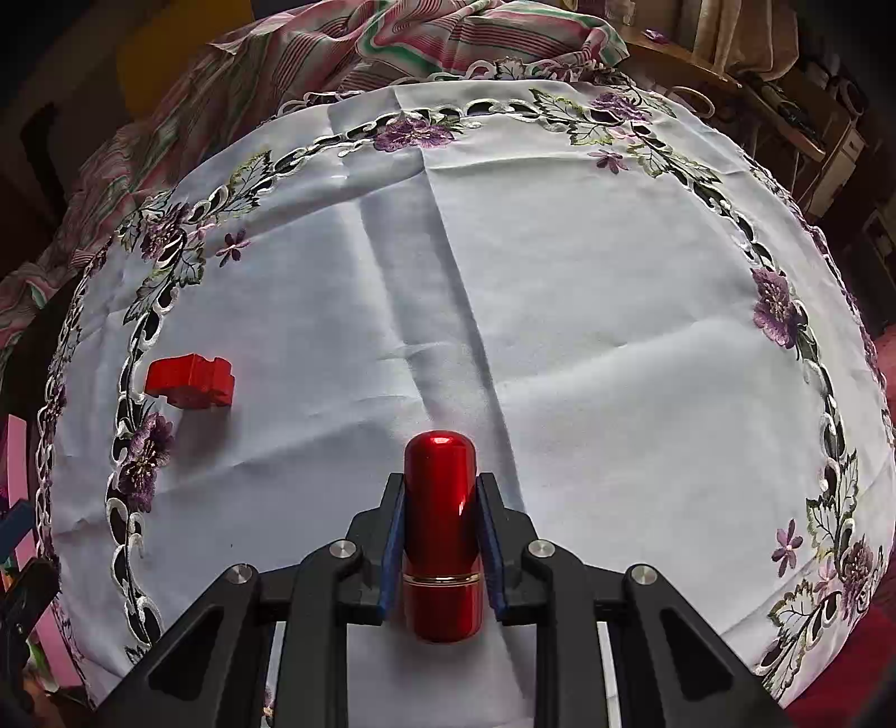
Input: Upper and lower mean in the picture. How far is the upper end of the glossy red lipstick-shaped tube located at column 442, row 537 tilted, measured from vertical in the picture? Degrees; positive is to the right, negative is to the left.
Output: -1
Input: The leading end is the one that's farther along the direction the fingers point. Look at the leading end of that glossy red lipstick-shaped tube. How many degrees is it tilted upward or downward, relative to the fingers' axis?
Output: 59° upward
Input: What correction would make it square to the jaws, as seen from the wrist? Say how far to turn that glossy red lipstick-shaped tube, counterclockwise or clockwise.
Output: turn it 1° clockwise
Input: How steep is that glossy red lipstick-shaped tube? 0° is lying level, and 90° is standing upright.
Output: 2°
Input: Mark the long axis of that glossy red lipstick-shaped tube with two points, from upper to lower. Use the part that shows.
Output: column 440, row 430 and column 444, row 642
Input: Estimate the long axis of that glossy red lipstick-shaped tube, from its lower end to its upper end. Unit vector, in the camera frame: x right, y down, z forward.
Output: x=-0.03, y=-0.93, z=0.36
